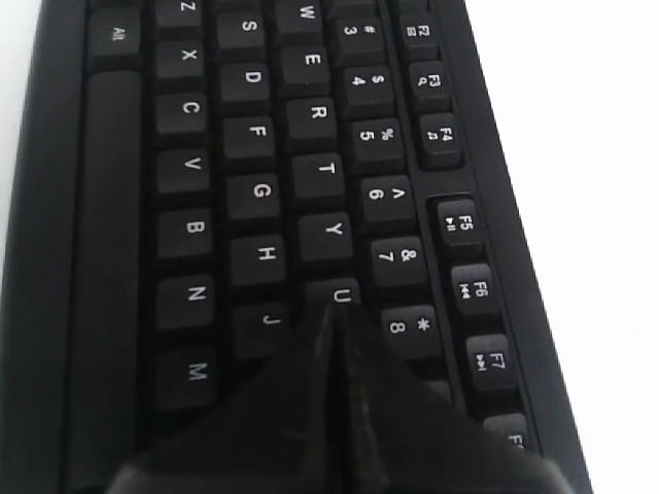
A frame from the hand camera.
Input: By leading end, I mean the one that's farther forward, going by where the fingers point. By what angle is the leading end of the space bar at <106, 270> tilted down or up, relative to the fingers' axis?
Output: 49° up
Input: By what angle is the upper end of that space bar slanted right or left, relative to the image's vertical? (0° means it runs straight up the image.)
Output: 2° right
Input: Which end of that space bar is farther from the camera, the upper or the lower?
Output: Upper
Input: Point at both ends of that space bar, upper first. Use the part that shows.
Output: <112, 69> and <99, 485>
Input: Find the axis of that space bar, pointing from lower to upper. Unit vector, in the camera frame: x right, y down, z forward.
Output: x=-0.12, y=-0.95, z=0.30
